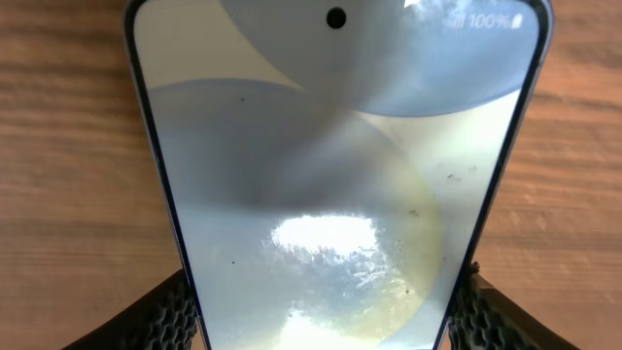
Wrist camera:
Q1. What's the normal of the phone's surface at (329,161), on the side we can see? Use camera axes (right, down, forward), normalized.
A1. x=-0.03, y=0.47, z=-0.88

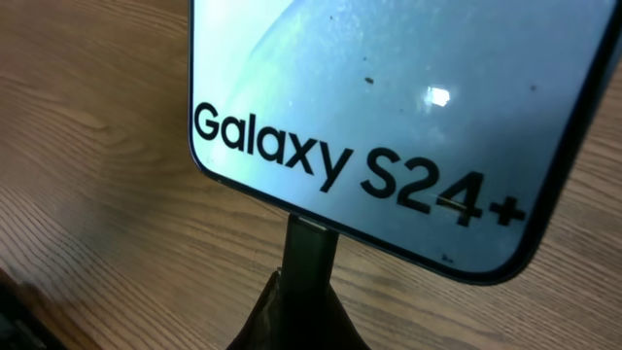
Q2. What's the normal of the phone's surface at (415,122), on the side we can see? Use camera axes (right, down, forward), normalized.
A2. x=-0.41, y=0.20, z=-0.89

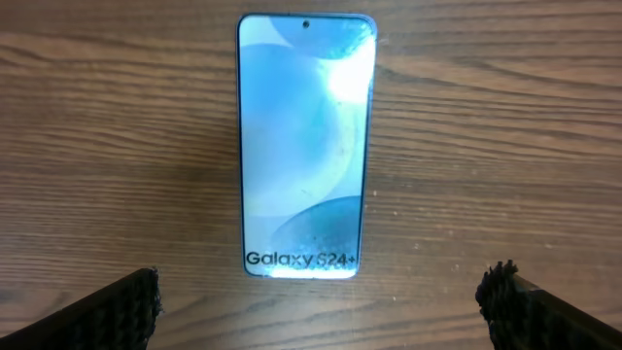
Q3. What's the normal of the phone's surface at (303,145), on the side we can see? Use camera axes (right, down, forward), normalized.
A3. x=0.03, y=0.25, z=-0.97

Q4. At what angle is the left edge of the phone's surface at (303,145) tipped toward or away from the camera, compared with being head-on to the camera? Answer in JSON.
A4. {"direction": "toward", "degrees": 1}

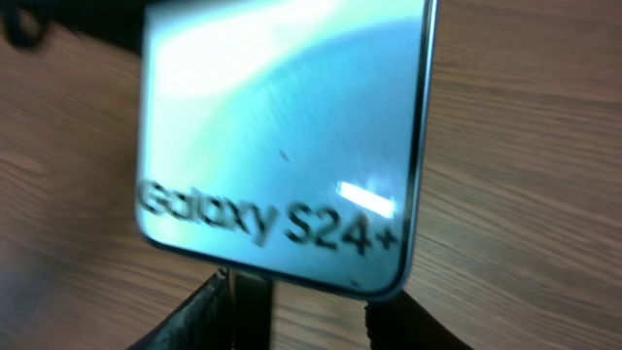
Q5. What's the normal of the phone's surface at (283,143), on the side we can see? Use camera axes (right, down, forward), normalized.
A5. x=-0.34, y=0.03, z=-0.94

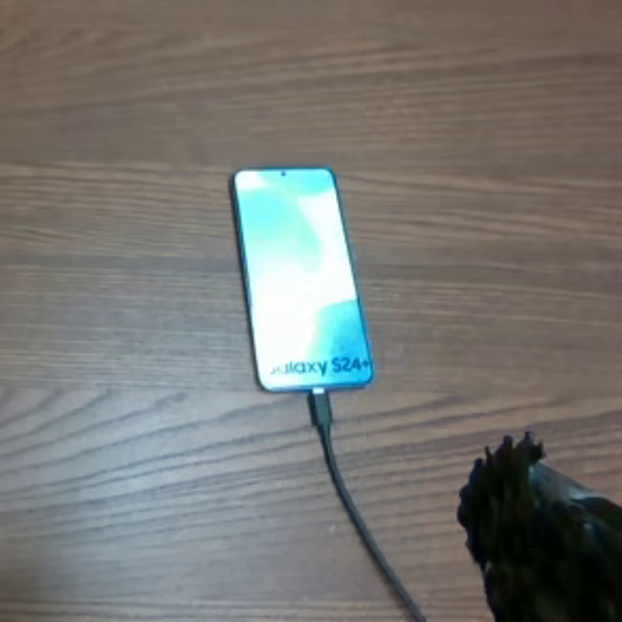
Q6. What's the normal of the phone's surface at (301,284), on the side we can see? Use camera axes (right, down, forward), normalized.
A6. x=0.30, y=-0.29, z=-0.91

